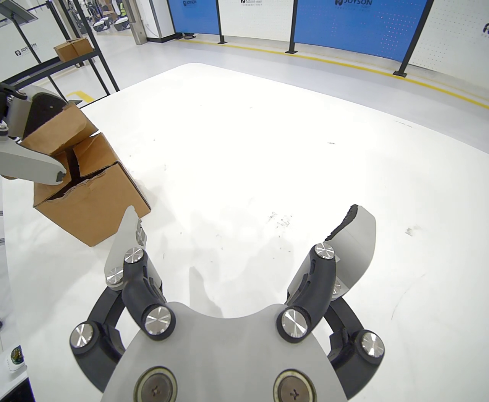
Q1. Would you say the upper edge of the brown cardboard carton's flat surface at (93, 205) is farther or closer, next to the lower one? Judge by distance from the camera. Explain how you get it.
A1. Normal (right, down, forward): x=0.59, y=0.64, z=-0.49
Result: closer

